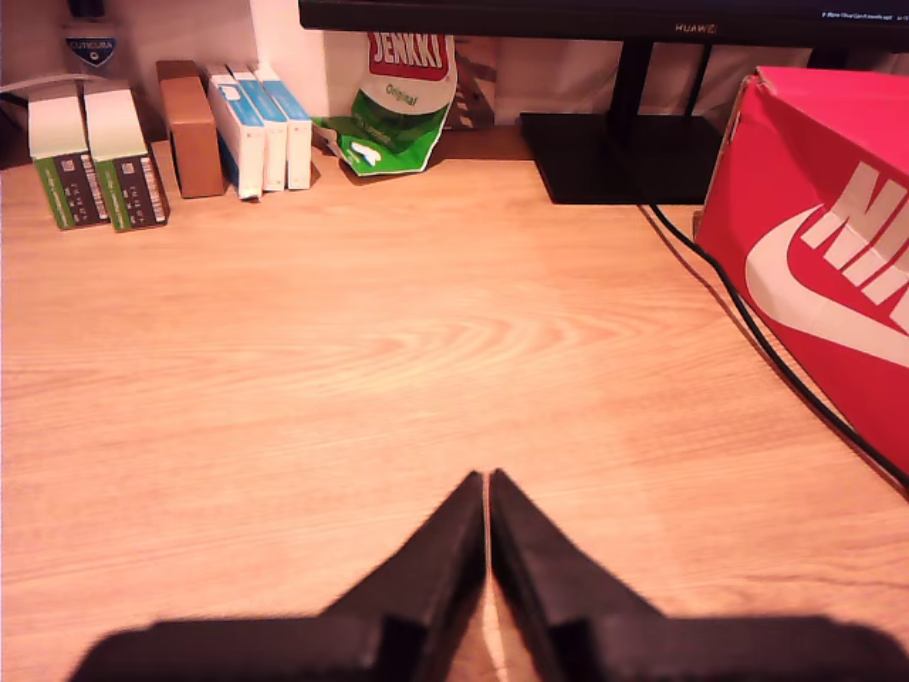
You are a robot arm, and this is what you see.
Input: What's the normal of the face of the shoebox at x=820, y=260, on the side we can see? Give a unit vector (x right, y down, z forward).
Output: x=-0.98, y=0.00, z=-0.19
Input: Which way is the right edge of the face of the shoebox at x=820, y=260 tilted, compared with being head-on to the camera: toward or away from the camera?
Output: toward
